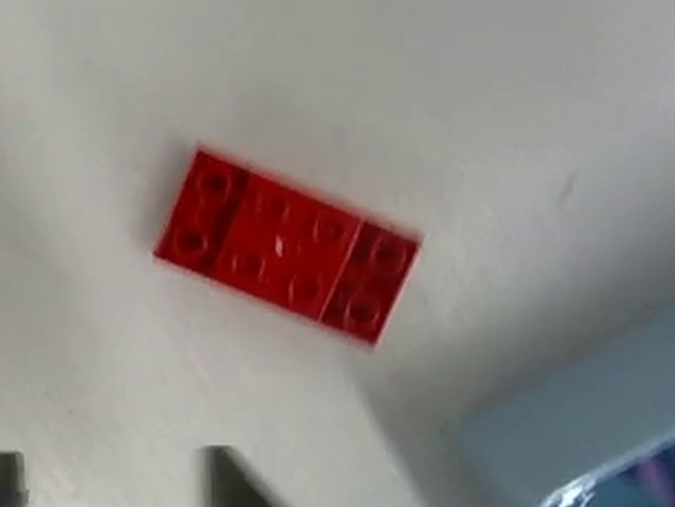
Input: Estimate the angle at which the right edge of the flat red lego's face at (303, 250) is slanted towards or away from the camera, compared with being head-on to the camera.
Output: 4 deg away from the camera.
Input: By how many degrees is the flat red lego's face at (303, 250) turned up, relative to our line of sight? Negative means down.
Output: -1
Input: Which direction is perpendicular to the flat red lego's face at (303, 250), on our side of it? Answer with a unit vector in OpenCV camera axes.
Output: [0.11, 0.02, -0.99]
